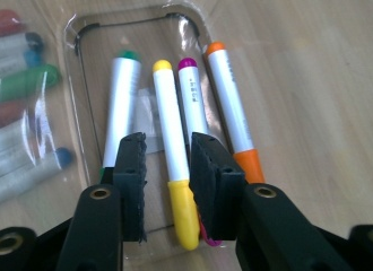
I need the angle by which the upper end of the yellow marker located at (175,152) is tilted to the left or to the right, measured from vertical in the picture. To the left by 9°.
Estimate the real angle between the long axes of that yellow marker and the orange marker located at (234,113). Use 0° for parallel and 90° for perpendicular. 4°.
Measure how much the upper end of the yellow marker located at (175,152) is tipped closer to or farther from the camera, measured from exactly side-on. Farther from the camera by 6°.
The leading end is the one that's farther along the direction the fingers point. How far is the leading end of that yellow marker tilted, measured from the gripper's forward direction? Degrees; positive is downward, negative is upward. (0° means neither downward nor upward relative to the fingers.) -62
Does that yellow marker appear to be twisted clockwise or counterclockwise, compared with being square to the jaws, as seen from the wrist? Counterclockwise.
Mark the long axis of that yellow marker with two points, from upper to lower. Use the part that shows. (160,60) and (190,250)
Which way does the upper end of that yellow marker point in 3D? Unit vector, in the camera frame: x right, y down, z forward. x=-0.16, y=-0.98, z=0.15
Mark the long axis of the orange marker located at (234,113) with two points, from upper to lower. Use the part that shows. (213,42) and (254,184)
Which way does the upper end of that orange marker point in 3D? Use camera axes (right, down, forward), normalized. x=-0.24, y=-0.96, z=0.13
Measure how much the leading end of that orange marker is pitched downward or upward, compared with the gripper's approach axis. Upward by 62°.
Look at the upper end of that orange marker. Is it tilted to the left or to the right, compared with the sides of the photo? To the left.
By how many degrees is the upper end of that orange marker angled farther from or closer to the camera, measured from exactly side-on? Farther from the camera by 11°.
